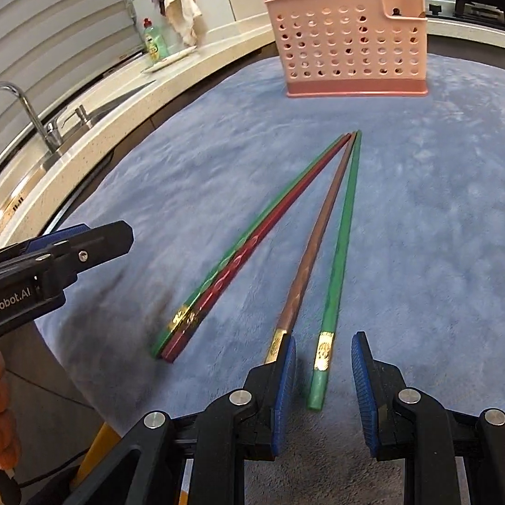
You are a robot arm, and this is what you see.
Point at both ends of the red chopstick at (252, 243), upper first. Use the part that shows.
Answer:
(350, 134) and (164, 360)
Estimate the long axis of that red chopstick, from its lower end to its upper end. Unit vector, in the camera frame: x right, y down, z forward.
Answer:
[0.59, -0.73, 0.33]
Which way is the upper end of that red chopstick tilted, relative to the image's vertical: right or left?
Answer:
Right.
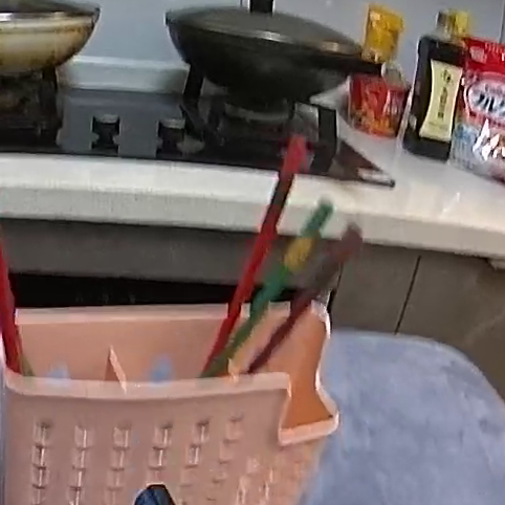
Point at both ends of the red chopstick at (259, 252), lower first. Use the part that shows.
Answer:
(210, 366) and (302, 136)
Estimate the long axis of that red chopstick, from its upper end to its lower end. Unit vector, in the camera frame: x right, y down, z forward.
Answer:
[-0.38, 0.91, 0.15]
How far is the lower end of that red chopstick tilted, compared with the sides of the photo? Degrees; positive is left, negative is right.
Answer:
22
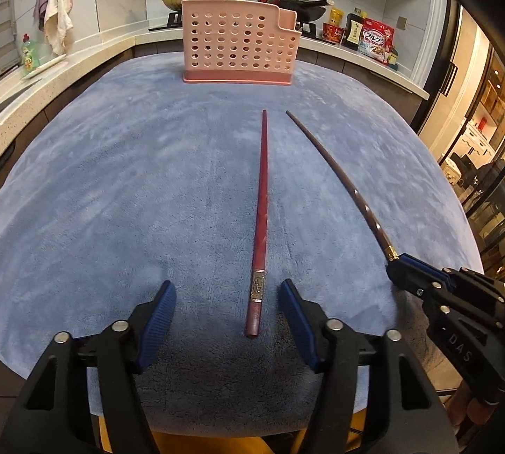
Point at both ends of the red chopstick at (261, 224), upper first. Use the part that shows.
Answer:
(264, 110) and (251, 338)
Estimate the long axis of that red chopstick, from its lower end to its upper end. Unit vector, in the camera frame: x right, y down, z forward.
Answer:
[0.07, -0.84, 0.54]
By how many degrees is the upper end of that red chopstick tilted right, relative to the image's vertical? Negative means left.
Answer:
3
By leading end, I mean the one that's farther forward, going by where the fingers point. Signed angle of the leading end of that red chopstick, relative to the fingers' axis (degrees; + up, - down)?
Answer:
42
